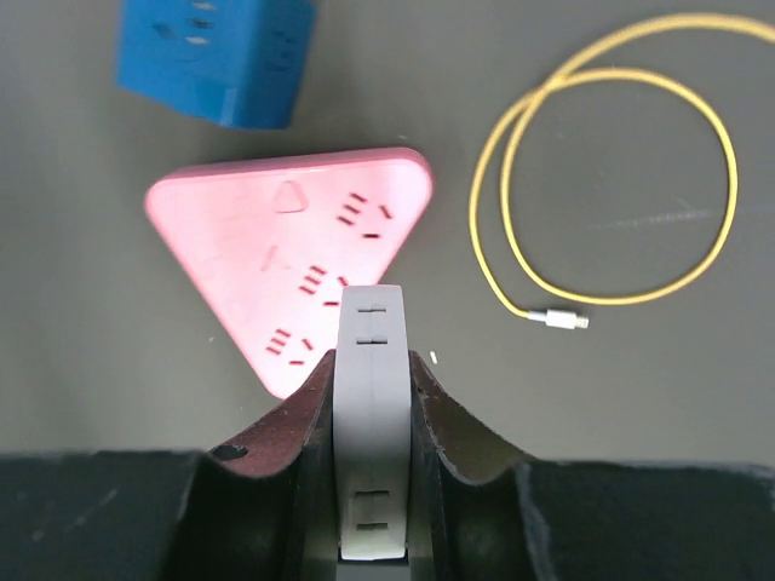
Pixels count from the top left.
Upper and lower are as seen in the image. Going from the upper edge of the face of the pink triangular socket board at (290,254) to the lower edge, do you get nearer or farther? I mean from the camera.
Farther
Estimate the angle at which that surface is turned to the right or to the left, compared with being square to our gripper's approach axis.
3° to the left
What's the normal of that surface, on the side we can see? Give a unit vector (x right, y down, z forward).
x=-0.03, y=0.41, z=-0.91
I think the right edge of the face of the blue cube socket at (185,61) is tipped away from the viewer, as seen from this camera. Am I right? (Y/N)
N
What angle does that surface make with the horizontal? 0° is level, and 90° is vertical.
1°
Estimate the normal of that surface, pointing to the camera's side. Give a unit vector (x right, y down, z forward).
x=-0.20, y=0.31, z=-0.93
